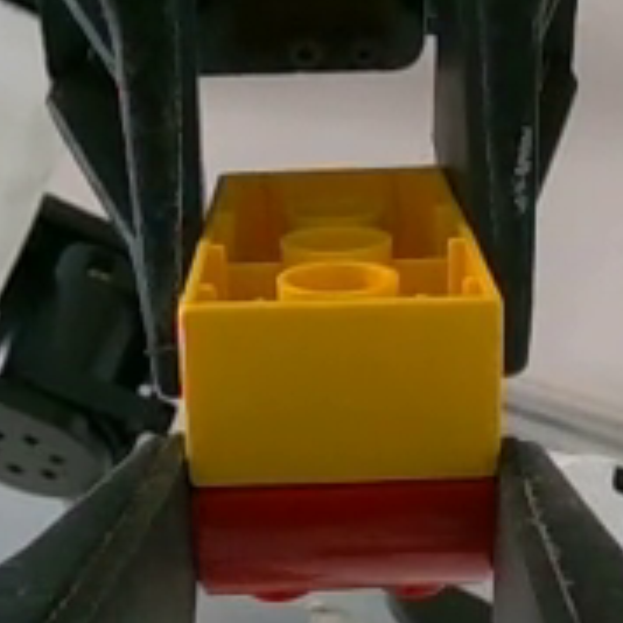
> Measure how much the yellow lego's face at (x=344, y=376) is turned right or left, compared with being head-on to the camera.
0°
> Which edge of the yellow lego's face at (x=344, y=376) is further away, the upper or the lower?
lower
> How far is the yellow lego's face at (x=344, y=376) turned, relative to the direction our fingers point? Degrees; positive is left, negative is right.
-3
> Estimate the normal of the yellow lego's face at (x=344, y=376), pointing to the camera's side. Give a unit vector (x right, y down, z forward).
(-0.03, 0.25, -0.97)
